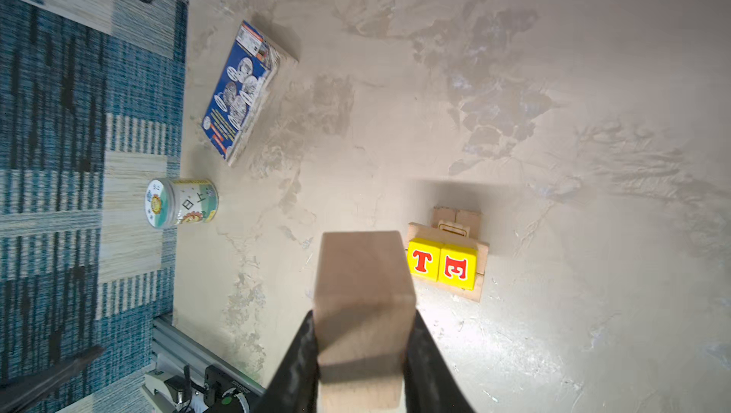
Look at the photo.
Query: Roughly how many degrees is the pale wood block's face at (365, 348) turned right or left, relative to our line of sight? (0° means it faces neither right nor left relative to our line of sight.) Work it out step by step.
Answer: Normal (right, down, forward): x=0.04, y=0.45, z=-0.89
Result: right by 4 degrees
